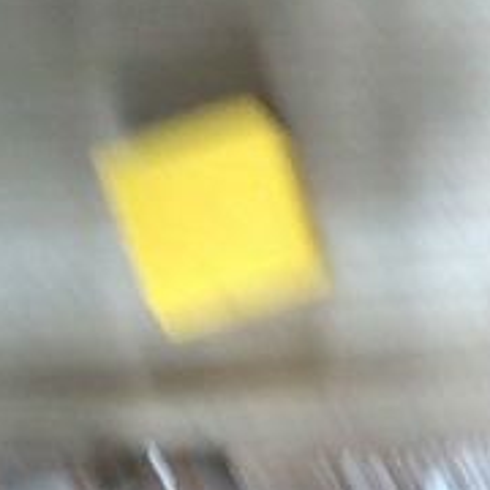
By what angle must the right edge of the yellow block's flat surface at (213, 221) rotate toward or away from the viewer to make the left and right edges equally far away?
turn it away from the viewer by 15°

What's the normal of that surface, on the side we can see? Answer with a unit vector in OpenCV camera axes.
x=-0.24, y=-0.01, z=-0.97

